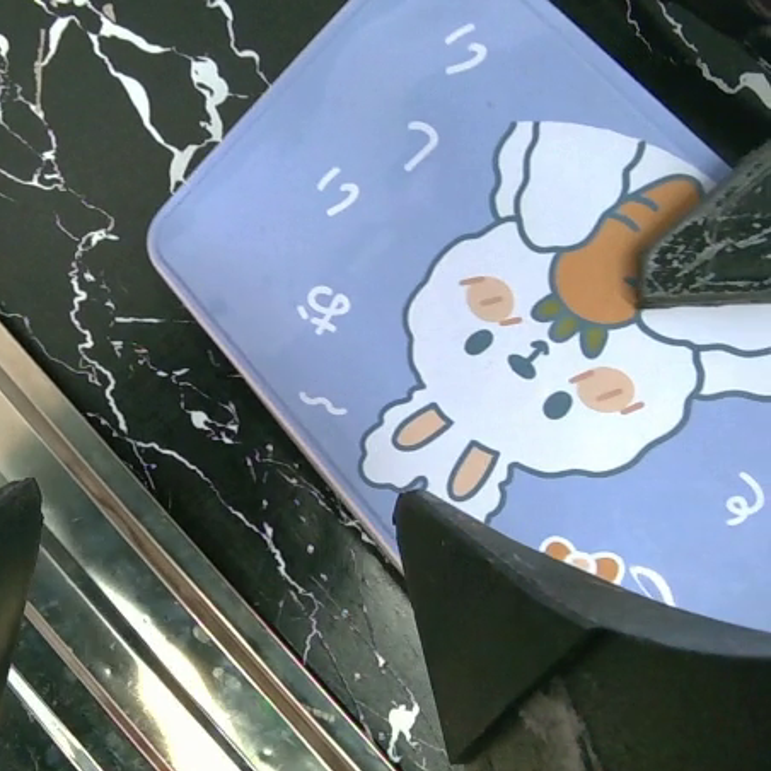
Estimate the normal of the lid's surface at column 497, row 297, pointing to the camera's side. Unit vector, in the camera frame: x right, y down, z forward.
[-0.13, 0.04, -0.99]
